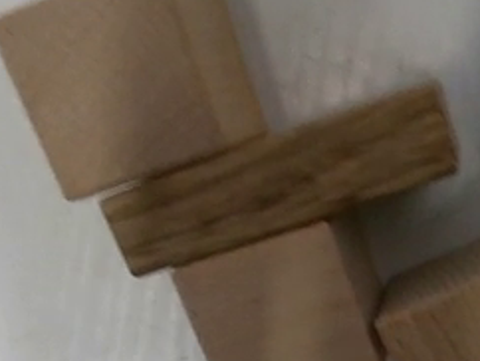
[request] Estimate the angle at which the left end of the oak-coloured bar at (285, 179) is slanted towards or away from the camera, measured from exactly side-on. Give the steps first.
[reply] Ends: left (116, 243); right (449, 118)
Axis, right to left (right, down, forward): [-0.89, 0.35, 0.28]
Result: 14° away from the camera
